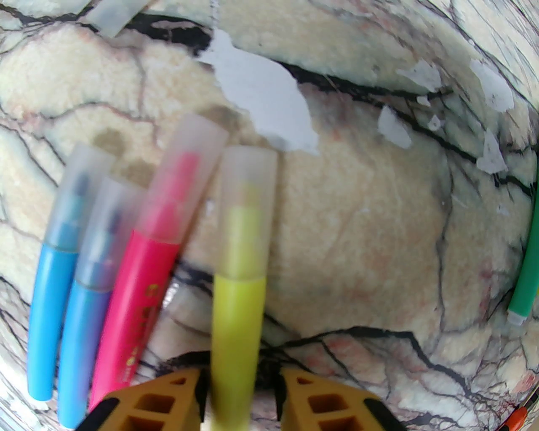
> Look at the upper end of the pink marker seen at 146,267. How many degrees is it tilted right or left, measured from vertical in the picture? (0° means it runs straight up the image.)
18° right
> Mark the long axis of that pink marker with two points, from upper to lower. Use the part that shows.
205,118 and 107,414
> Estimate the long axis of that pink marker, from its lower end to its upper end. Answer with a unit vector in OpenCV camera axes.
x=0.38, y=-0.92, z=-0.01
